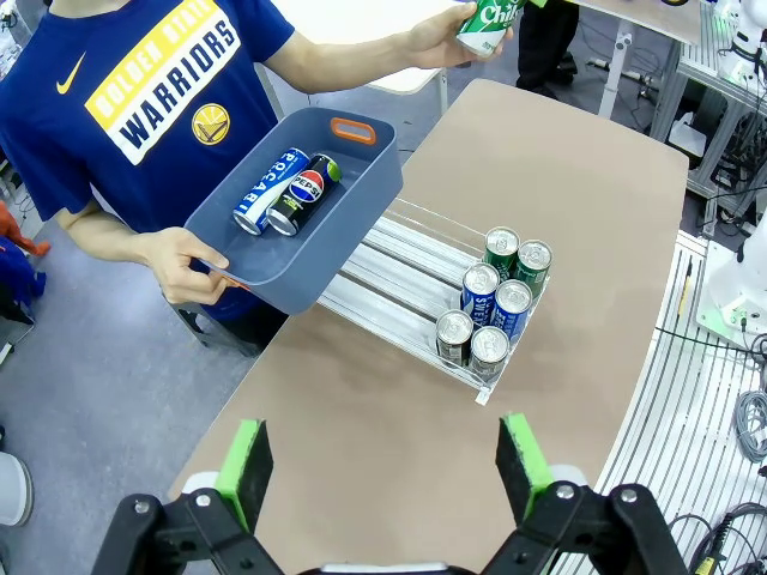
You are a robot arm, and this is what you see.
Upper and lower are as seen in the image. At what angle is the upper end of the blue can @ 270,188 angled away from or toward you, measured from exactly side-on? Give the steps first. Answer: Ends: upper 301,150; lower 240,227
Axis, lower to upper (right, down, forward): (0.51, -0.81, 0.28)
Result: 19 deg away.
